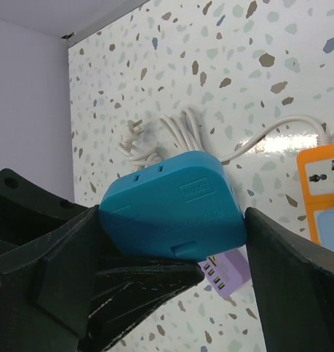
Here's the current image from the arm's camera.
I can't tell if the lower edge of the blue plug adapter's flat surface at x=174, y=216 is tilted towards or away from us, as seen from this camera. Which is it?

Away.

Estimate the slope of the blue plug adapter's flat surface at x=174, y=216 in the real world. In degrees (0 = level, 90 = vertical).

44°.

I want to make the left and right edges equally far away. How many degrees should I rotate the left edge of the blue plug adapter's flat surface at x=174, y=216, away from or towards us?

Turn it towards us by 4°.

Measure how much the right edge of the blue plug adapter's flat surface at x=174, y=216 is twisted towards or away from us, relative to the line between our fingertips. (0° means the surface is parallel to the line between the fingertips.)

Towards by 3°.

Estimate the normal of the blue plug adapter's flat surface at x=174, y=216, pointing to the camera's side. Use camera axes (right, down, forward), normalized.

x=-0.08, y=0.44, z=-0.89

